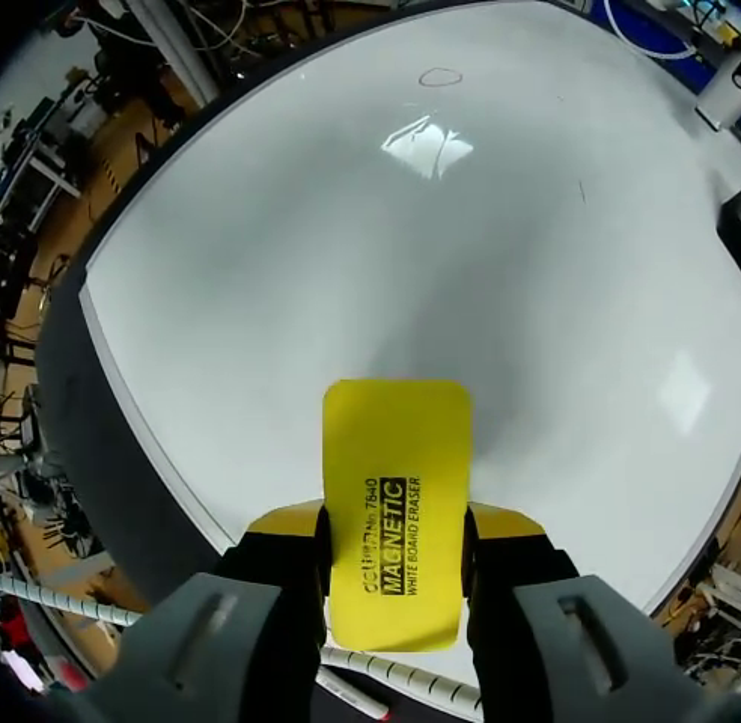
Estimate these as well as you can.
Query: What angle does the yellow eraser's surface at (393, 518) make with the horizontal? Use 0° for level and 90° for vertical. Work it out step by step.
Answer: Normal (right, down, forward): [-0.06, -0.23, -0.97]
Up: [-0.14, -0.14, -0.98]
Result: 7°
